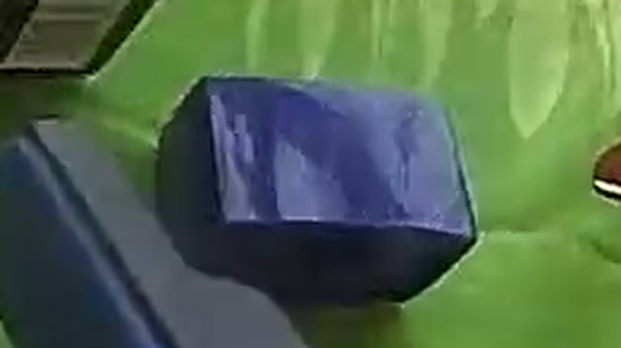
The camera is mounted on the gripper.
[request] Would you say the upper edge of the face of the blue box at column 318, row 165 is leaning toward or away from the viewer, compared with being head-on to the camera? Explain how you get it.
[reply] Normal (right, down, forward): [0.46, -0.49, -0.74]
Result: Away from the viewer.
